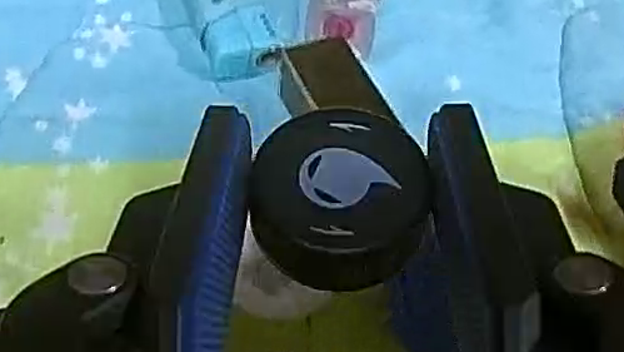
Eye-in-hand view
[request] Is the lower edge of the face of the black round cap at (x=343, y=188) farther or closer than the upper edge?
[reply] closer
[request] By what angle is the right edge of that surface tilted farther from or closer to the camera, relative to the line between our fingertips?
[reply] 5° closer
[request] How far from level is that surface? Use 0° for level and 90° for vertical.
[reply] 17°
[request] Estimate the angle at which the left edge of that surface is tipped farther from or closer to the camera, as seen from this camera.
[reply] 5° farther
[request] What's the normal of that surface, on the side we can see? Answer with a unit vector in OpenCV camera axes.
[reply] [-0.11, -0.42, -0.90]
